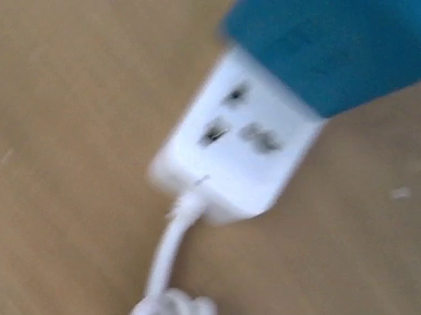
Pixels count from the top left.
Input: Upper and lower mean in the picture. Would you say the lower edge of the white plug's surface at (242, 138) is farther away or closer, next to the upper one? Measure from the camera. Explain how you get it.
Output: Normal (right, down, forward): (0.34, -0.22, -0.91)
Result: closer
